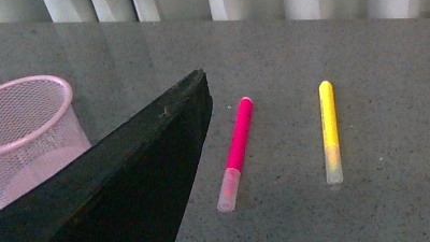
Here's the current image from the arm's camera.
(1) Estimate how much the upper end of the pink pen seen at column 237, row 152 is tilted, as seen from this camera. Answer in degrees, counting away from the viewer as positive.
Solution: 38
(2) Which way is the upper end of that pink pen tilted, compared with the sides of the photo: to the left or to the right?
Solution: to the right
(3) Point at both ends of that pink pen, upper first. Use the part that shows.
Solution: column 248, row 97 and column 225, row 211
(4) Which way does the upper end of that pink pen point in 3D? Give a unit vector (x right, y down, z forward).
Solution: [0.18, -0.74, 0.65]
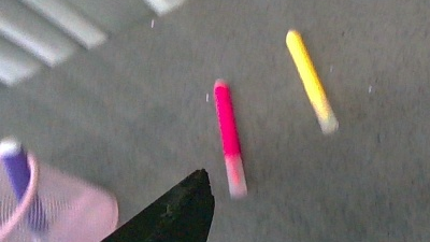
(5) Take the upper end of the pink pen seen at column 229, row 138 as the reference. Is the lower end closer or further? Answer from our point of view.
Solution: closer
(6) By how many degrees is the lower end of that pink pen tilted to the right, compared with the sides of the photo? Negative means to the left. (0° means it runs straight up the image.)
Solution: 9
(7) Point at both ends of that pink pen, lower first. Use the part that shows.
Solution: column 239, row 197 and column 219, row 79
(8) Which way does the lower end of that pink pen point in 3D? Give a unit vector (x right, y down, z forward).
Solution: [0.12, 0.78, -0.61]
